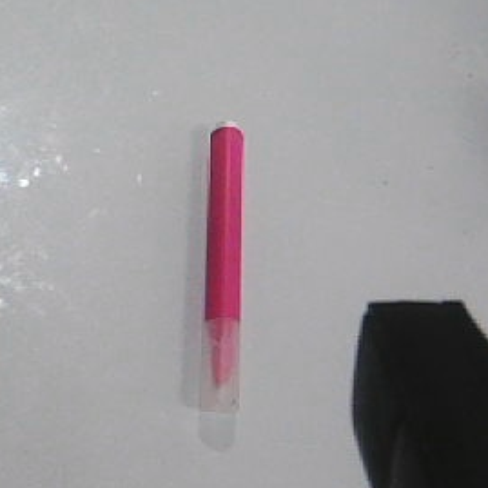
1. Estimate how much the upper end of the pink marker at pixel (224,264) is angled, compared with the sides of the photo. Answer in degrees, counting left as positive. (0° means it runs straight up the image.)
-1
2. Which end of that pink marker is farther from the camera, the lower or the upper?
Upper
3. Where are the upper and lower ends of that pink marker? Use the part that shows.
(227,124) and (221,411)
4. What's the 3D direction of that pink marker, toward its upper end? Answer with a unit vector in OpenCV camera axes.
(0.01, -0.92, 0.38)
